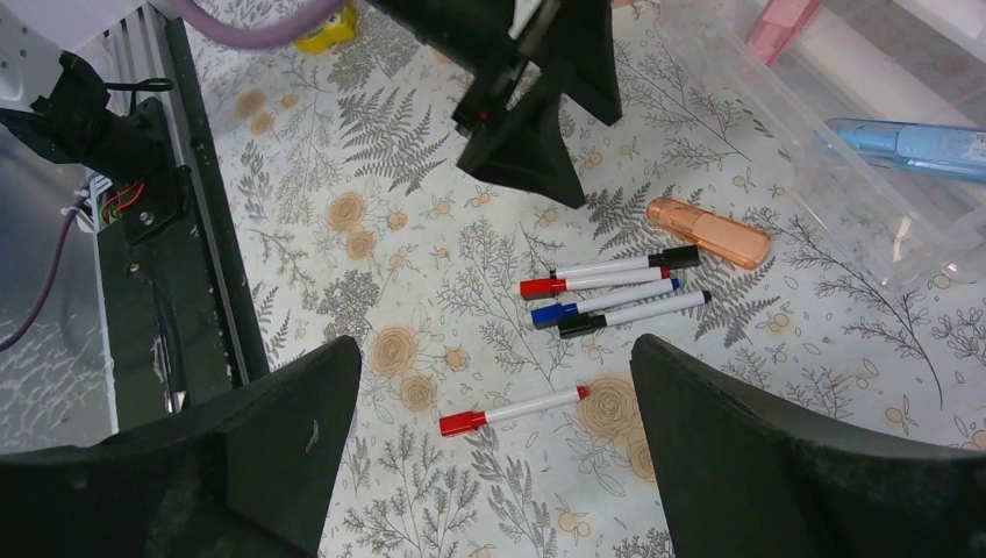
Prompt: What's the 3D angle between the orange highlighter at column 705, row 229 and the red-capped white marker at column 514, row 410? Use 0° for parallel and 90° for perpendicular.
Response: 49°

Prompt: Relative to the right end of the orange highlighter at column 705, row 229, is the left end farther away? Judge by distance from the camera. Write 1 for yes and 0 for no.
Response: 1

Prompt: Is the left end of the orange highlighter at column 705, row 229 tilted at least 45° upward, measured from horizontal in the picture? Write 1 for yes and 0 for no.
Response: 0

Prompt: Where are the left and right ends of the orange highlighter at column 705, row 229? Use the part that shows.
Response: column 648, row 204 and column 766, row 255

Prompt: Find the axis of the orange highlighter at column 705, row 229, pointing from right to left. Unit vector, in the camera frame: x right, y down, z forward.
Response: [-0.76, -0.45, 0.47]

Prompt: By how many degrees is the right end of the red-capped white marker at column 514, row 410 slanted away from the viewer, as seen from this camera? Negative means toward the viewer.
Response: -10

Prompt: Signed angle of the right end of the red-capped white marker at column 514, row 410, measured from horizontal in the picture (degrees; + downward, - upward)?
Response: -15

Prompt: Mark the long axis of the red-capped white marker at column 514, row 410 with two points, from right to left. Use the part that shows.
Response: column 587, row 391 and column 440, row 429

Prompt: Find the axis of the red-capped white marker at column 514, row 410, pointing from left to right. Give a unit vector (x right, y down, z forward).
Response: [0.95, -0.29, -0.15]

